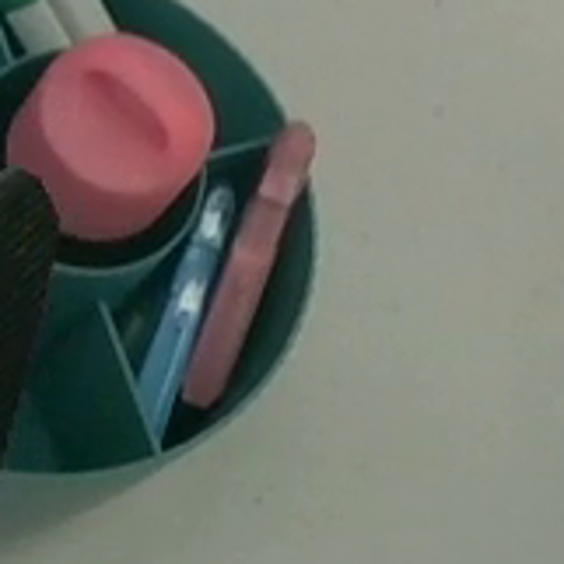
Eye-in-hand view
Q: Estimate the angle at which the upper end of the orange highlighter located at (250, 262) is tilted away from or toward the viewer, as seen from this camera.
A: toward the viewer by 4°
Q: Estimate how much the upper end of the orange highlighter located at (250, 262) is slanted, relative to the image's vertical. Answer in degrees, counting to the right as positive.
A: 20
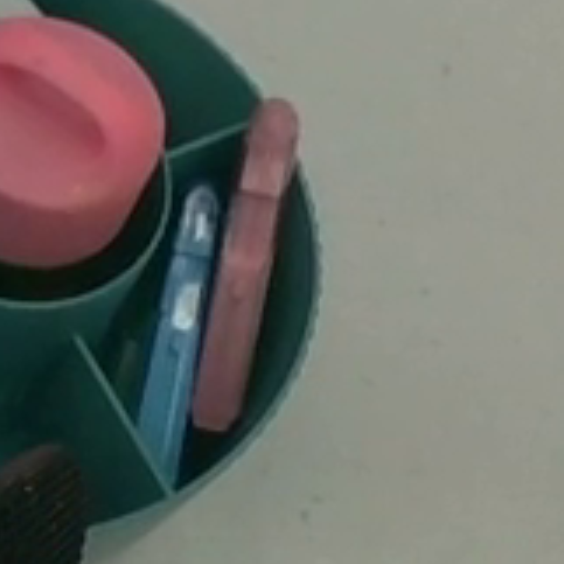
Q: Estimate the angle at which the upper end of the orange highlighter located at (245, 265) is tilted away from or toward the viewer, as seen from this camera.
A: toward the viewer by 4°
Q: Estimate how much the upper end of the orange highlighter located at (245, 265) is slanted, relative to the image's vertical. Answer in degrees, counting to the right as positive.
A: 11
